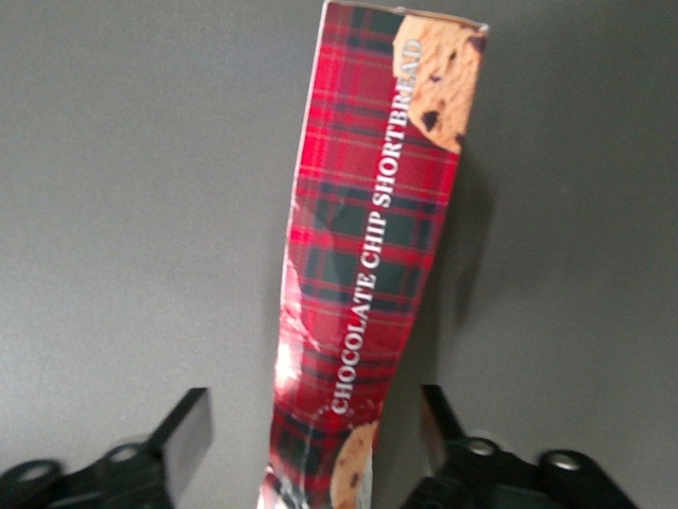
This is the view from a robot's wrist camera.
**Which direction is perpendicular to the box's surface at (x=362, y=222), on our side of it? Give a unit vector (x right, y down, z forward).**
x=-0.02, y=0.09, z=-1.00

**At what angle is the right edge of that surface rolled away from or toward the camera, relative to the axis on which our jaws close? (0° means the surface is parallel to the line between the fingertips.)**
1 degree toward

